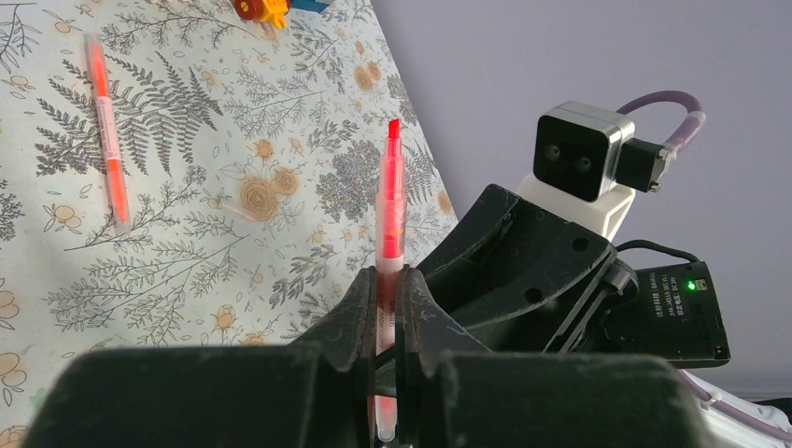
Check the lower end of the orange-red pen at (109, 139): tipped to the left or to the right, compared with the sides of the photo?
to the right
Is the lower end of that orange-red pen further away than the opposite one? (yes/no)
no
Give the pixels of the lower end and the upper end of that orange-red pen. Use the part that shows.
(124, 234) and (92, 34)
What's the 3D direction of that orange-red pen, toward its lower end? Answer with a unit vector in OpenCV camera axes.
[0.23, 0.96, -0.12]
